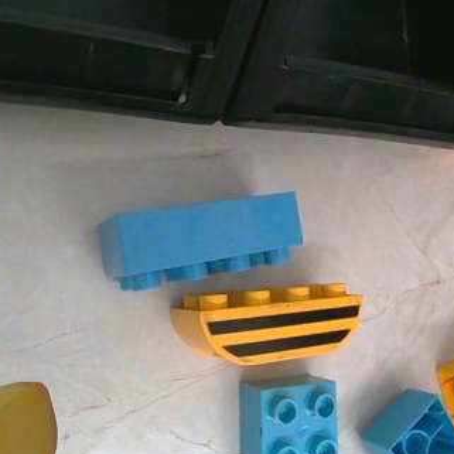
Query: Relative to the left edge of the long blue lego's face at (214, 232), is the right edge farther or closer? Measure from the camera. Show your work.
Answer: Normal (right, down, forward): x=0.39, y=-0.09, z=-0.92
Result: Farther
